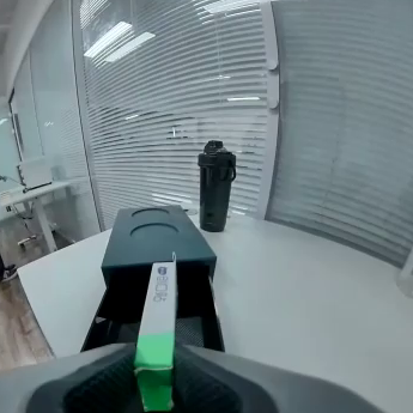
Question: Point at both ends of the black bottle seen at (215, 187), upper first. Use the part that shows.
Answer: (218, 140) and (211, 232)

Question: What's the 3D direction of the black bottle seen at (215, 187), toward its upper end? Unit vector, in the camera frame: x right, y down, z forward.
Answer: [0.07, -0.94, -0.35]

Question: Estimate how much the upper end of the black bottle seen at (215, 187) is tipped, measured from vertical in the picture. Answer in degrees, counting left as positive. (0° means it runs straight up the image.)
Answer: -5

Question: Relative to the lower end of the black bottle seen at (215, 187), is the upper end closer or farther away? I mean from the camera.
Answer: closer

